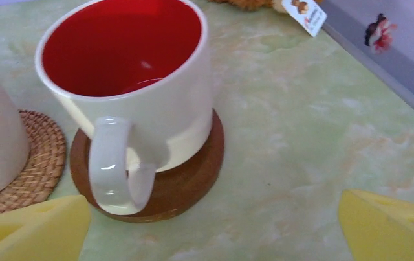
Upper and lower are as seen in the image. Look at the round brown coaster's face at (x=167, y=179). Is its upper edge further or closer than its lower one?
further
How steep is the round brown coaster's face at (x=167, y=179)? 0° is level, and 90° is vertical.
2 degrees
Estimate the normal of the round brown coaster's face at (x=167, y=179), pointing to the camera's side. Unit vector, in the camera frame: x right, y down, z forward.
x=-0.04, y=-0.54, z=-0.84
